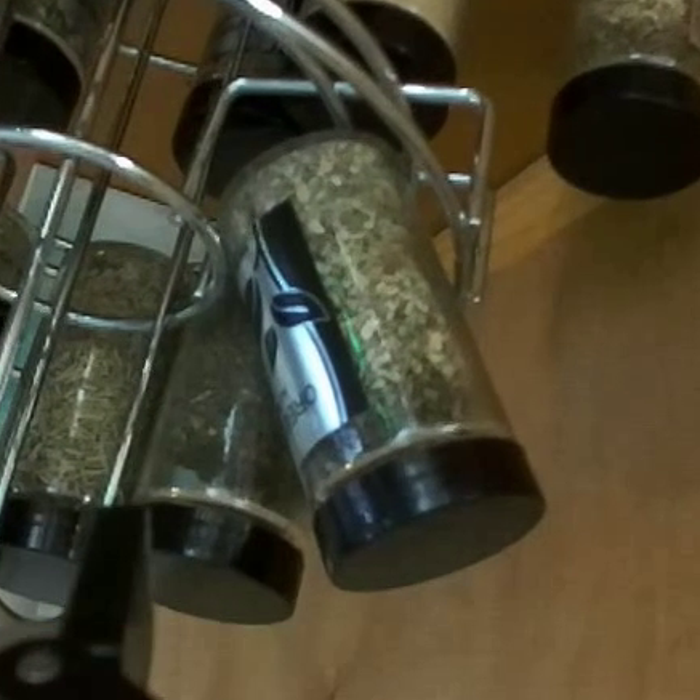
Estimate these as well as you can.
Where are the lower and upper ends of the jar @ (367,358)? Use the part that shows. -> (441,575) and (294,141)
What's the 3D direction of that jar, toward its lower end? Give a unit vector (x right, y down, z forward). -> x=0.28, y=0.84, z=-0.47
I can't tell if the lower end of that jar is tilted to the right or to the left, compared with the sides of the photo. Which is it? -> to the right
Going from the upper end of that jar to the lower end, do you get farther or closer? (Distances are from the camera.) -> closer
